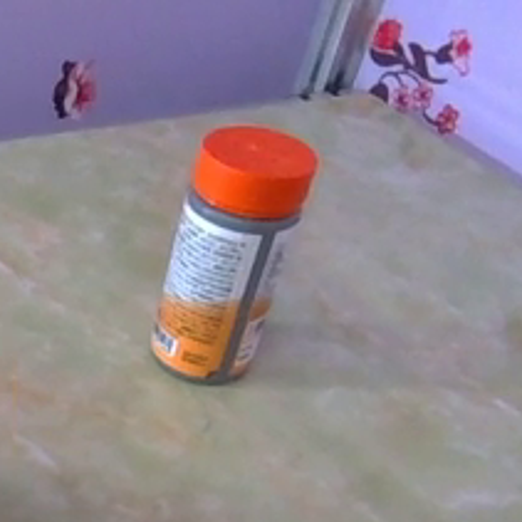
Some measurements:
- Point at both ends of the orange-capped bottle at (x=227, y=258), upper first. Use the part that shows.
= (x=266, y=127) and (x=191, y=379)
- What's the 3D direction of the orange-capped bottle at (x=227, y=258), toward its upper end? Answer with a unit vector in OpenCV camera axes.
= x=0.25, y=-0.86, z=-0.45
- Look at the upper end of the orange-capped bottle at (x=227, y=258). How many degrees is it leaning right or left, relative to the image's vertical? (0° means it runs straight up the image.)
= 17 degrees right
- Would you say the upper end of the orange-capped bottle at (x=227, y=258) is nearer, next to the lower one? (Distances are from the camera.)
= yep
